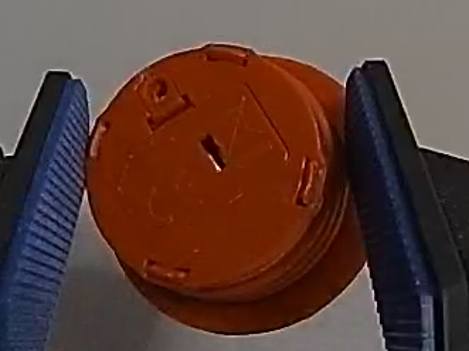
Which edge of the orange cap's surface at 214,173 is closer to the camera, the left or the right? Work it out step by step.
Normal (right, down, forward): [-0.29, -0.09, -0.95]
Result: right
